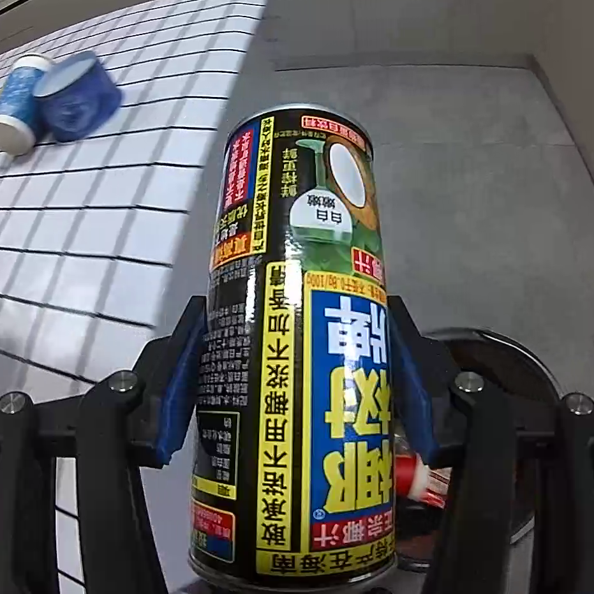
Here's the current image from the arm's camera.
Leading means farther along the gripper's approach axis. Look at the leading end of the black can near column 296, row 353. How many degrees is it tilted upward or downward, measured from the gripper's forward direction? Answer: Up by 44°
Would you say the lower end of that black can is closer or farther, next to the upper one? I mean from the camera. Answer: Closer
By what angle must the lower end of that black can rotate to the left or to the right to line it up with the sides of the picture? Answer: Turn it right by 1°
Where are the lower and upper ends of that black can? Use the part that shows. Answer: column 291, row 591 and column 300, row 106
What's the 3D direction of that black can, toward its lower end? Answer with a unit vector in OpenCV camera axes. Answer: [-0.02, 0.95, -0.30]
